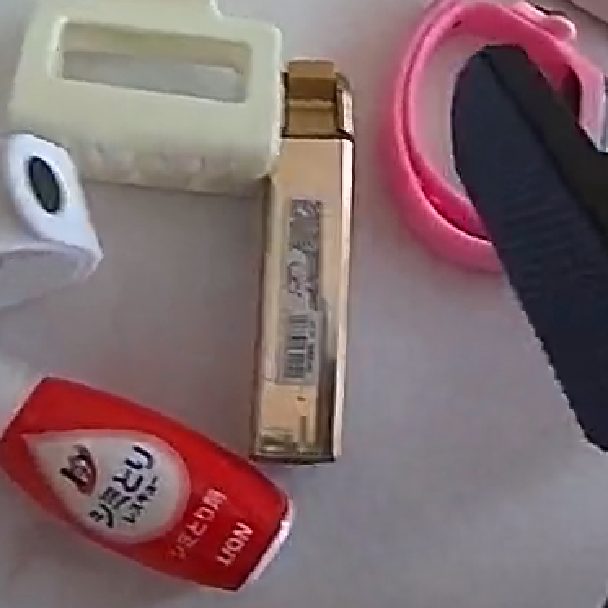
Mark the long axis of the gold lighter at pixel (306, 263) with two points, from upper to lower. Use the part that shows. (320, 62) and (285, 462)
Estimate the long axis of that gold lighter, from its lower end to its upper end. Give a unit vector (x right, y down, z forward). (0.07, -0.98, 0.18)
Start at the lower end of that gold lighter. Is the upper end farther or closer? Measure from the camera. farther
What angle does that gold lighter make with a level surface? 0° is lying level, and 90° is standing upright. 1°
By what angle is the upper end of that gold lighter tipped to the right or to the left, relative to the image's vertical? 5° right
